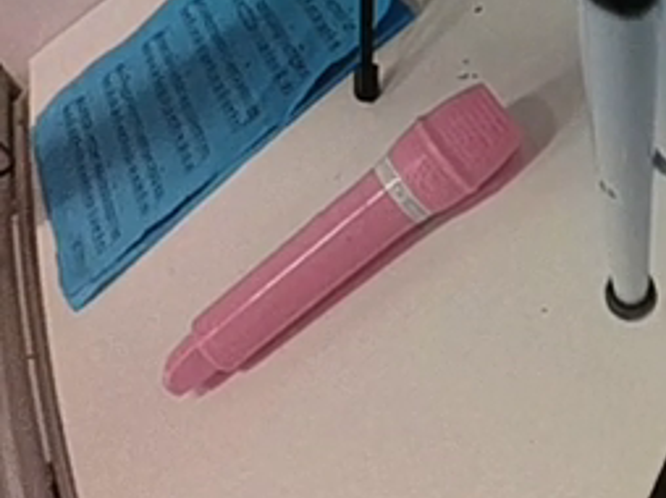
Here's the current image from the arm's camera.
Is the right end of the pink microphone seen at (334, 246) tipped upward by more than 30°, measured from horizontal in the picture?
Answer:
Yep.
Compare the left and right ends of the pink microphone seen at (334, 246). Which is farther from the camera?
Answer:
The left end.
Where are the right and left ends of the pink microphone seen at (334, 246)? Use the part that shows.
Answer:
(504, 107) and (165, 388)
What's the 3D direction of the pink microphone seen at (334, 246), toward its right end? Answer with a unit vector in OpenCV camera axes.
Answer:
[0.75, -0.61, -0.26]
